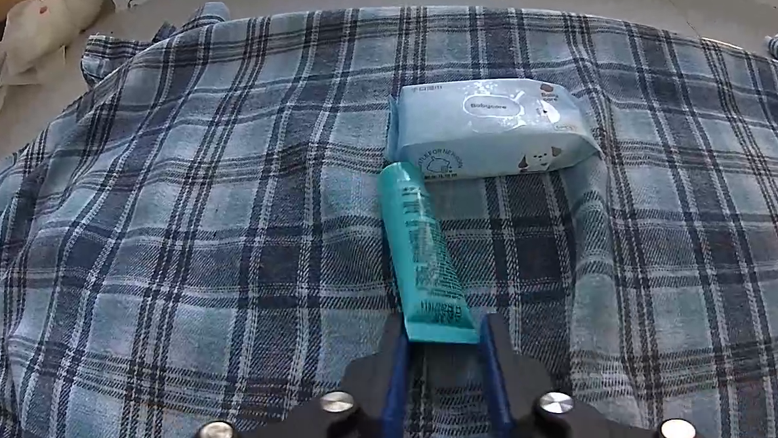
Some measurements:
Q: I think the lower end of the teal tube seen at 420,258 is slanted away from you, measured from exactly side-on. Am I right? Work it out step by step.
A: Ends: lower 449,352; upper 392,163
Axis, upper to lower (right, down, forward): x=0.22, y=0.84, z=-0.49
Result: no
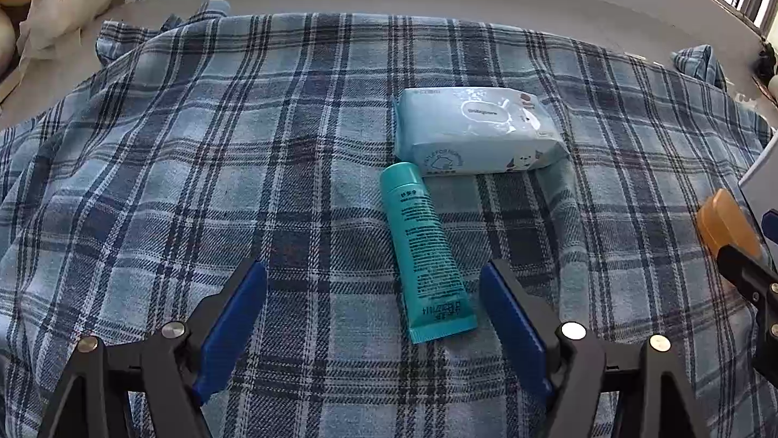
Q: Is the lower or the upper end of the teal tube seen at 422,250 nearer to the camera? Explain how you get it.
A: Ends: upper 398,163; lower 445,337
Axis, lower to upper (right, down, forward): x=-0.22, y=-0.90, z=0.38
Result: lower
